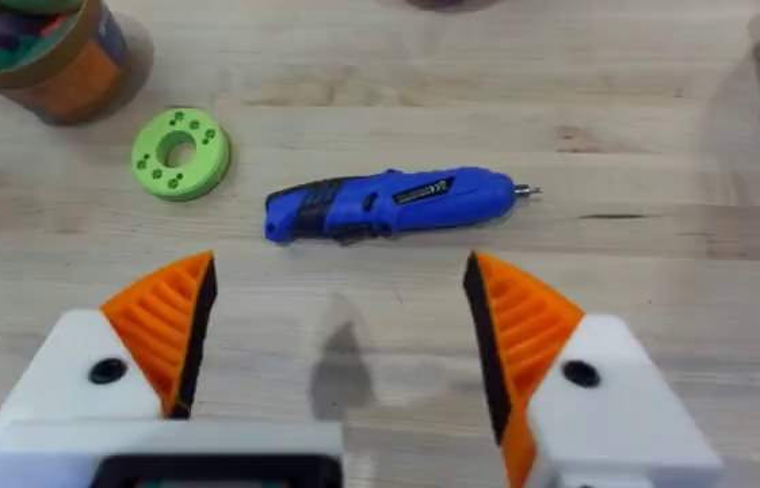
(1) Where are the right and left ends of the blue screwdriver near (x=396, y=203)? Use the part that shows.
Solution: (x=539, y=190) and (x=263, y=216)
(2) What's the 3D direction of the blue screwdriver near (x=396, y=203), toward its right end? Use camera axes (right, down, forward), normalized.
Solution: x=1.00, y=-0.08, z=-0.04
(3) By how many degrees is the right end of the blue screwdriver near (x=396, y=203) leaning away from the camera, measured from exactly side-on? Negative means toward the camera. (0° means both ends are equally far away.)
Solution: 0
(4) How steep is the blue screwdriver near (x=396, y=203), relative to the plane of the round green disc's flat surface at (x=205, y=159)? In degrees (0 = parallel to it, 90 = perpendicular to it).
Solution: 2 deg
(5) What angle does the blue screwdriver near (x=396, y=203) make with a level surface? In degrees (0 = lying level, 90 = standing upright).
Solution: 2 deg
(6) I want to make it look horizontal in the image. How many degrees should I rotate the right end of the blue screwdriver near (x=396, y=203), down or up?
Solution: Turn it down by 5 deg
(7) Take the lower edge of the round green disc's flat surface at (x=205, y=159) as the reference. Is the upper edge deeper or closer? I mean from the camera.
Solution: Deeper
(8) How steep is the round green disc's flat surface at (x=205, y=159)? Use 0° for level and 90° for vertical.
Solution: 0 deg
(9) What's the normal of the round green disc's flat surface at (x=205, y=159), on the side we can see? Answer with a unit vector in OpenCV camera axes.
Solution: x=-0.03, y=-0.29, z=-0.96
